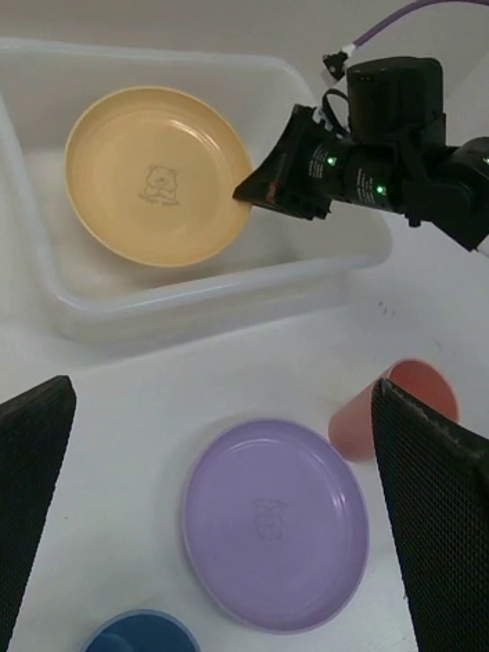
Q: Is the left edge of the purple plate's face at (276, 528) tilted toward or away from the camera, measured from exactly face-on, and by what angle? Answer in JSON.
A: {"direction": "toward", "degrees": 27}
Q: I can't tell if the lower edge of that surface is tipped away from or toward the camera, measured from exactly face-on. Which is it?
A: toward
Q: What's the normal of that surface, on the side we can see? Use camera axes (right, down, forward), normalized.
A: x=0.40, y=-0.44, z=-0.80
